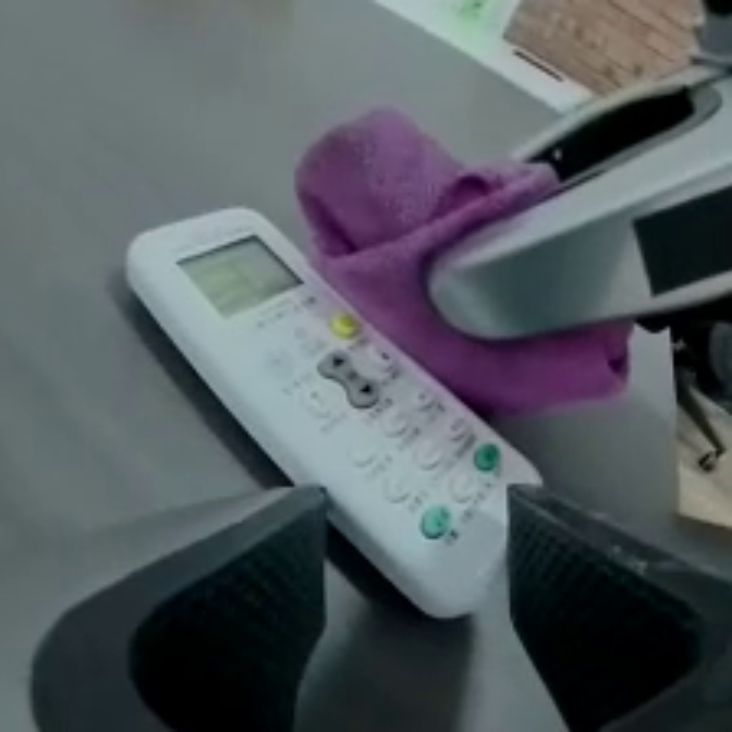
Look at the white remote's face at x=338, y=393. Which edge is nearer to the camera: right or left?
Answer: The left edge.
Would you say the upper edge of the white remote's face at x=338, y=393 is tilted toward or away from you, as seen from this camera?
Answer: Away from me.
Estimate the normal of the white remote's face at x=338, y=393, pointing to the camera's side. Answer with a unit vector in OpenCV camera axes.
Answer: [0.28, -0.49, -0.83]
